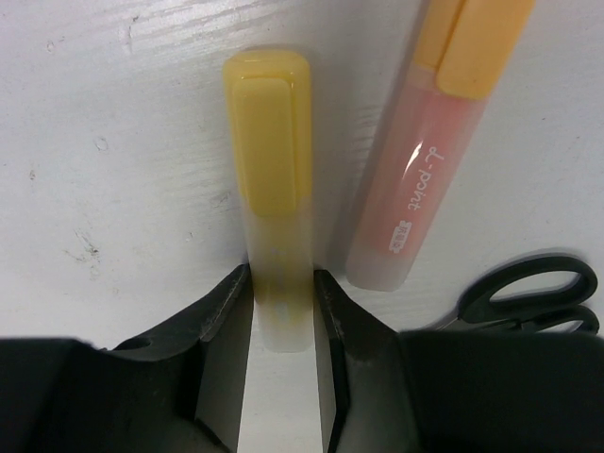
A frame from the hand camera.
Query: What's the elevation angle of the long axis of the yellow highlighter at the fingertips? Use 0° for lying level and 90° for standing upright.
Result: 4°
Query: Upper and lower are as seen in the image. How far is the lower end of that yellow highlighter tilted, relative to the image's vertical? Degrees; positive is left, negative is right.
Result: -5
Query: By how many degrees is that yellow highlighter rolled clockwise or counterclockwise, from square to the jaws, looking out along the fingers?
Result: 3° counterclockwise
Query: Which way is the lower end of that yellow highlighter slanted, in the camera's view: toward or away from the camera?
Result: away from the camera
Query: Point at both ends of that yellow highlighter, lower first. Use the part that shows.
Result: 291,351 and 262,50
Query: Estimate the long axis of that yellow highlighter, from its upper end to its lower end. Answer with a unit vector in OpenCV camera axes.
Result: [0.04, 0.78, 0.62]
